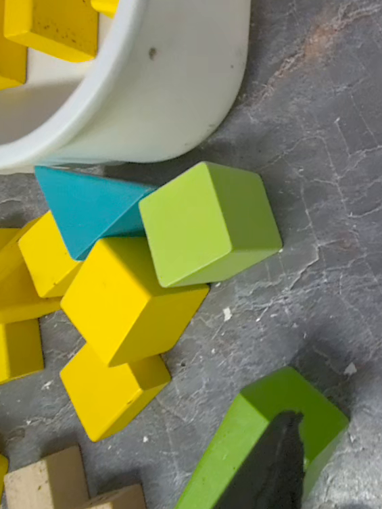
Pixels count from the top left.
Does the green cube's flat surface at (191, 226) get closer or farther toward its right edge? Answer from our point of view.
Closer.
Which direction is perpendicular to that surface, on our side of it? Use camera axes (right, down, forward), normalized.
x=-0.65, y=0.01, z=-0.76
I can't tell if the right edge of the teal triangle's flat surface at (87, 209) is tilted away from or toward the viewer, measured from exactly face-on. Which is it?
Toward.
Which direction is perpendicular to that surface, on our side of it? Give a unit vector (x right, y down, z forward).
x=-0.66, y=0.01, z=-0.75
